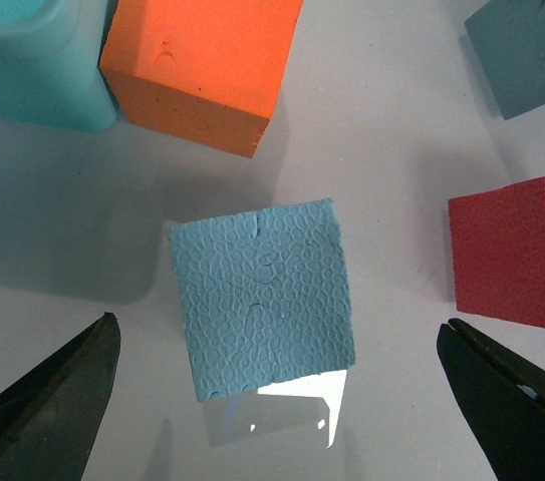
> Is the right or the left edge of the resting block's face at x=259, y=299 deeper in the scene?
Right
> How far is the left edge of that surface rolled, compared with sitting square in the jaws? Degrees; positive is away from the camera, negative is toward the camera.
-6
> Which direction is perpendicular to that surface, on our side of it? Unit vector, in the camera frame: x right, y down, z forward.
[0.21, -0.06, -0.98]
